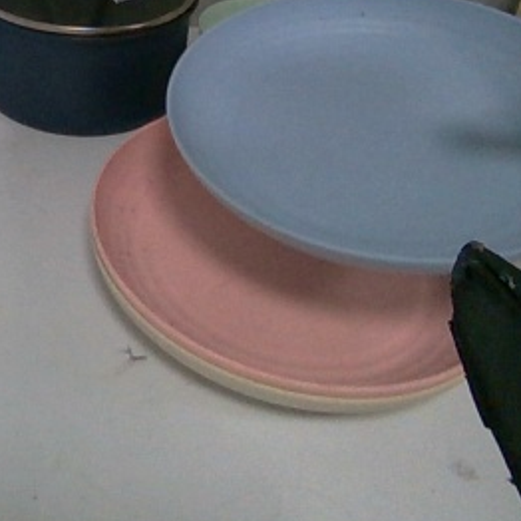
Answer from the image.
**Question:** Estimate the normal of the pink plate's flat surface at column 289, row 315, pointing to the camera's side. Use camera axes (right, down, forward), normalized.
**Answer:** x=0.15, y=-0.71, z=-0.69

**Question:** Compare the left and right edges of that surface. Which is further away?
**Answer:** Right

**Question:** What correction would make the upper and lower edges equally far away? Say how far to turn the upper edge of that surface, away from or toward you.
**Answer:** Turn it 42 deg toward me

